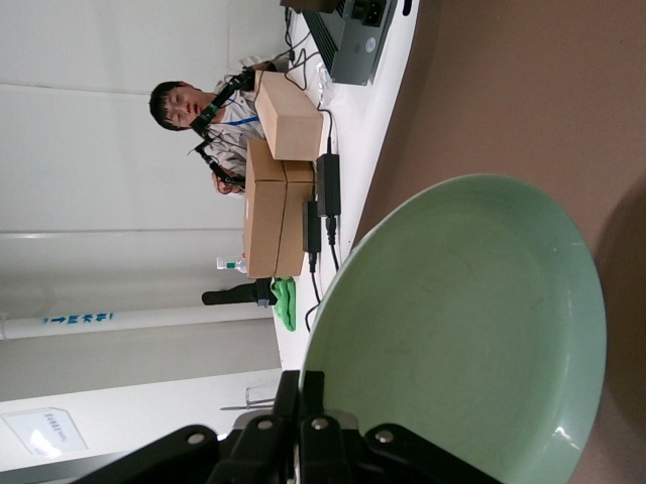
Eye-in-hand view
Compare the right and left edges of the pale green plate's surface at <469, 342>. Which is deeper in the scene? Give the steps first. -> Normal (right, down, forward): (0.24, 0.04, -0.97)
Result: the right edge
